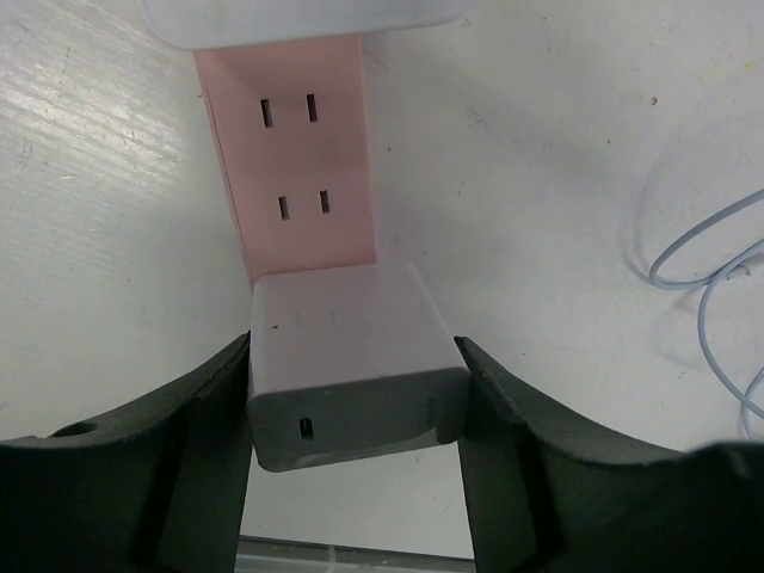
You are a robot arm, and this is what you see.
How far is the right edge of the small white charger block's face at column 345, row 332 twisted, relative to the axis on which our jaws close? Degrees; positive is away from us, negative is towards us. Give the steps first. Normal (right, down, forward): [0.00, -0.85, -0.52]
Line between the fingertips: [1.00, 0.01, 0.00]
Result: -1
